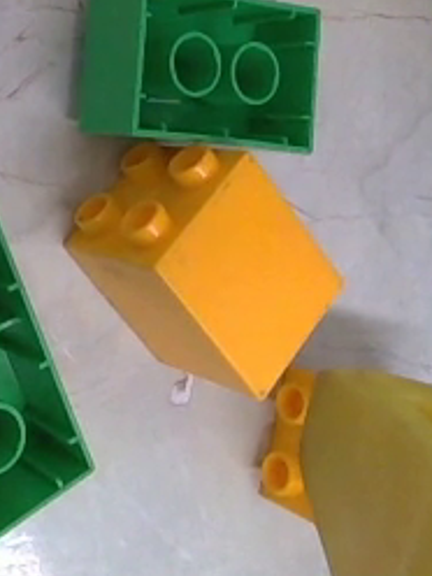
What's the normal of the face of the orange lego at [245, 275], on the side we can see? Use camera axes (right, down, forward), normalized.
x=0.65, y=0.15, z=-0.74
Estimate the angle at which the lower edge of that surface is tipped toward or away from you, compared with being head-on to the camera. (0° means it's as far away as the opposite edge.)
10° away
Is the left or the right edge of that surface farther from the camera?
right
